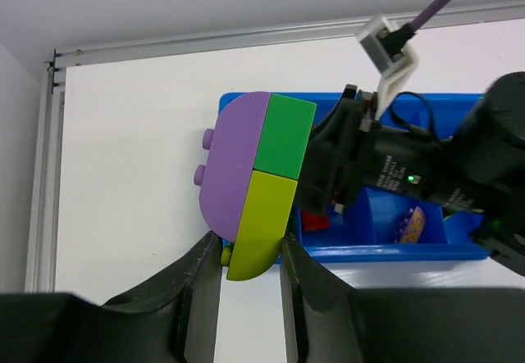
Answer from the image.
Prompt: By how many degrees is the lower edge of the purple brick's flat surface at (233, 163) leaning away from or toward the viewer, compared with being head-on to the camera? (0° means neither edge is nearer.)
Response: 3° toward the viewer

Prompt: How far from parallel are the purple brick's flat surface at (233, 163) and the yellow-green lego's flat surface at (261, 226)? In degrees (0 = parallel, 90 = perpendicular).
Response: 7°

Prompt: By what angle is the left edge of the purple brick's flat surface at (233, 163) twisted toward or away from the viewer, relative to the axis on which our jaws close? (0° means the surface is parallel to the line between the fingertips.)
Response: 4° away from the viewer

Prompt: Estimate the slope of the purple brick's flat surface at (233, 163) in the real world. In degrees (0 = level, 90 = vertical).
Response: 23°

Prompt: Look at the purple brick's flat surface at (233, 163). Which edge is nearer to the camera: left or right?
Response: The right edge

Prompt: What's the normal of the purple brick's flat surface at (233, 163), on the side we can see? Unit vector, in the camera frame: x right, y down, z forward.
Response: x=-0.08, y=0.00, z=-1.00

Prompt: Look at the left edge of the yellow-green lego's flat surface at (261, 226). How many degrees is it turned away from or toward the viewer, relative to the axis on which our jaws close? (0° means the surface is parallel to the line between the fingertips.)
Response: 2° toward the viewer

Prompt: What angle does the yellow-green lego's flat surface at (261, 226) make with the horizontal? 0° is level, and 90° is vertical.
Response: 26°

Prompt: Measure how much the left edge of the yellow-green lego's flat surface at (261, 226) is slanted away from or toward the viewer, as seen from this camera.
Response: 1° toward the viewer

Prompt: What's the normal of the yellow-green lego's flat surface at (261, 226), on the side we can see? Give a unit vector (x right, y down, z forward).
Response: x=0.02, y=0.06, z=-1.00

